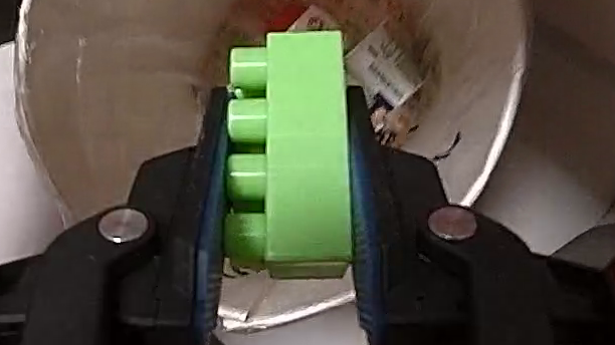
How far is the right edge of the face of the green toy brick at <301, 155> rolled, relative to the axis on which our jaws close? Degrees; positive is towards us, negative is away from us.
2
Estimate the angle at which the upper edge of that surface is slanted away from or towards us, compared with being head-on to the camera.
away from us by 19 degrees
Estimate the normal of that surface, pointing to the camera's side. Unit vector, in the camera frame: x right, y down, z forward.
[0.01, -0.30, -0.95]
